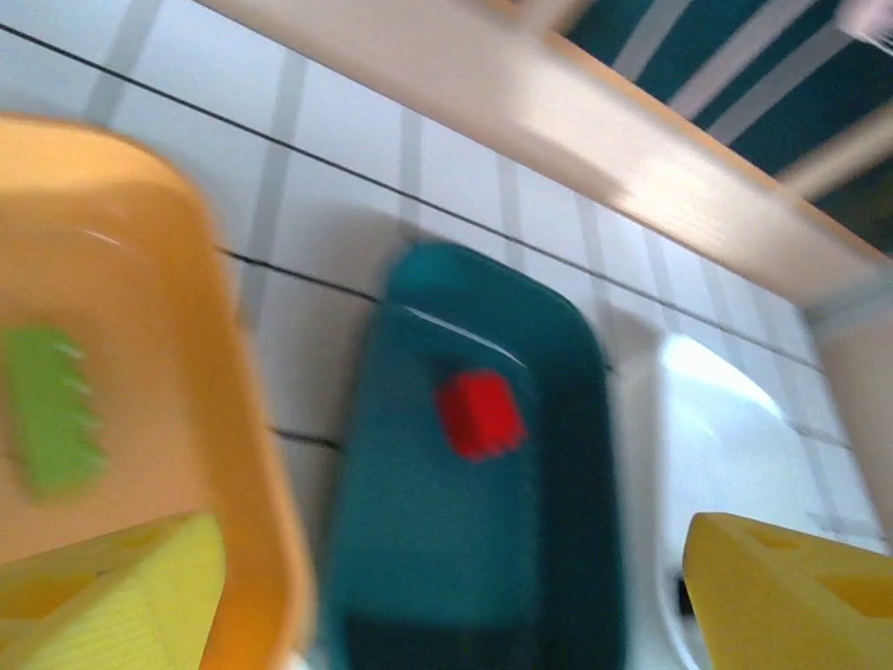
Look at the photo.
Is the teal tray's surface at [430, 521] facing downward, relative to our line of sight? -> No.
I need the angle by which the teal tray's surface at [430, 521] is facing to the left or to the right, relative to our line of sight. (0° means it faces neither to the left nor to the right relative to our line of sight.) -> Right by 31°.
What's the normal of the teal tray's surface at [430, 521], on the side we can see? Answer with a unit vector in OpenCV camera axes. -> x=0.53, y=-0.41, z=-0.74
